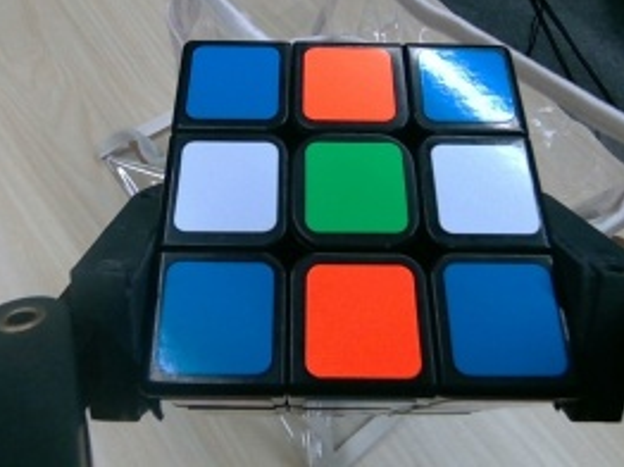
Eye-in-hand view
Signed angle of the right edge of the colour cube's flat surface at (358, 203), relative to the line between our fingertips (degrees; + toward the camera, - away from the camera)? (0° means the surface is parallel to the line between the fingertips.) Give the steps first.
Normal (right, down, forward): x=0.04, y=-0.38, z=-0.92
Line between the fingertips: x=1.00, y=0.00, z=0.04
Result: 0
